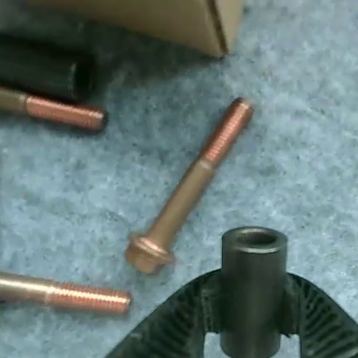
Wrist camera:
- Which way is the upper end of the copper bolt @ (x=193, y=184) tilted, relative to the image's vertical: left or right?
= Right.
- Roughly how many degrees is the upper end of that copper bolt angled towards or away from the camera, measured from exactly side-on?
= Away by 1°.
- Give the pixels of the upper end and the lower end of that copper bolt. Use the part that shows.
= (x=247, y=100) and (x=138, y=270)
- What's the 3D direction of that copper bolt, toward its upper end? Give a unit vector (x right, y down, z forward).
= (0.54, -0.84, 0.00)
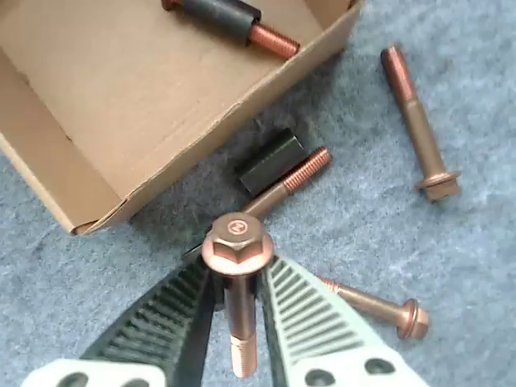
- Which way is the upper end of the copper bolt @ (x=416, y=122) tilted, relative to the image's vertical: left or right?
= Left.
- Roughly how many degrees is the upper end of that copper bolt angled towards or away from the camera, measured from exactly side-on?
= Away by 5°.
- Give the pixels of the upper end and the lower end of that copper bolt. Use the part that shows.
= (x=388, y=47) and (x=445, y=197)
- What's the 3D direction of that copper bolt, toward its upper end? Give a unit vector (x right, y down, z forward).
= (-0.33, -0.94, 0.06)
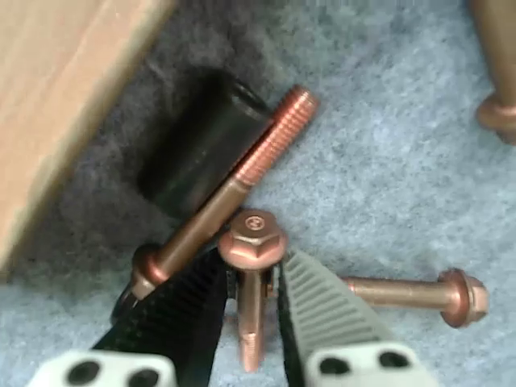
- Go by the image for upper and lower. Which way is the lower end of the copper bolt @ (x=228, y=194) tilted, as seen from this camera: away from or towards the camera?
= Away.
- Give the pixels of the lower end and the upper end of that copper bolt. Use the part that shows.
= (x=137, y=297) and (x=315, y=96)
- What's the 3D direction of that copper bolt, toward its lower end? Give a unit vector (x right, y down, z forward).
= (-0.64, 0.70, 0.31)
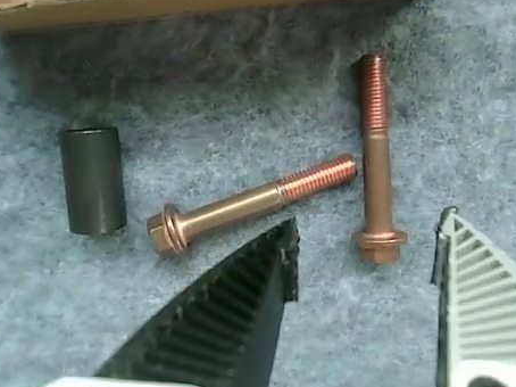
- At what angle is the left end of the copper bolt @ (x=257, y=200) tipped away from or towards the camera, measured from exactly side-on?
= 0°.
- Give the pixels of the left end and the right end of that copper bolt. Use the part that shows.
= (x=151, y=240) and (x=356, y=164)
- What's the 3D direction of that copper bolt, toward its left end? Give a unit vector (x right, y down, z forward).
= (-0.94, 0.34, -0.01)
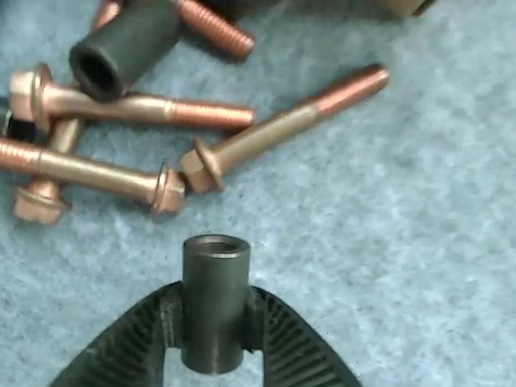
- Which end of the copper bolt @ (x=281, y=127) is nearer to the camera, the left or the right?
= Left.
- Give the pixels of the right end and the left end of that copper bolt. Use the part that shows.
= (x=387, y=71) and (x=186, y=178)
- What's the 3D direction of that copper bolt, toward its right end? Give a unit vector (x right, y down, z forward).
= (0.87, -0.47, 0.17)
